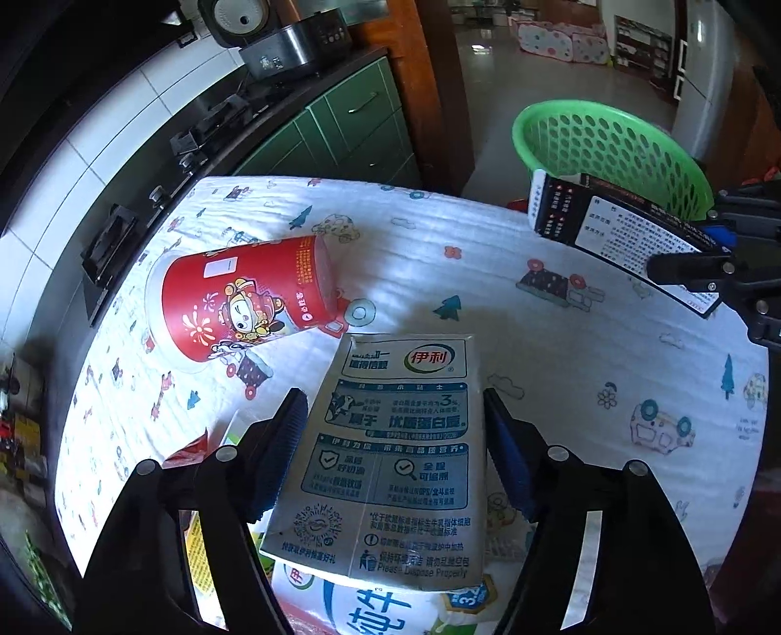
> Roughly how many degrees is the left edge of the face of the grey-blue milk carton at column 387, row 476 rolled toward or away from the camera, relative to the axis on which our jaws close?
away from the camera by 8 degrees
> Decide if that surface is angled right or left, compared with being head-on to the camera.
left
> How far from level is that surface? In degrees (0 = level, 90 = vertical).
27 degrees
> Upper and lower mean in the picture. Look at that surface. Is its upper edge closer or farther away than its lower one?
farther away
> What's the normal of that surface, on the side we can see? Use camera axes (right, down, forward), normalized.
(-0.12, -0.80, -0.58)
